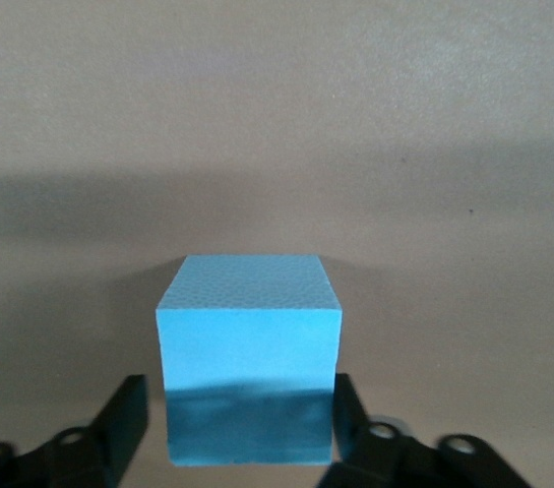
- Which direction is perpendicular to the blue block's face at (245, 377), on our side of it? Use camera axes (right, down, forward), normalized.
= [0.03, 0.27, -0.96]
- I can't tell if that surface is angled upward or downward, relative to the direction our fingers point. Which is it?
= Down.
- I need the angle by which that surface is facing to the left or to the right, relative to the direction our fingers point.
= Left by 1°.
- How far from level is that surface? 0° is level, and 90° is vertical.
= 1°.
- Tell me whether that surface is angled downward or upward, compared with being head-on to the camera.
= Down.
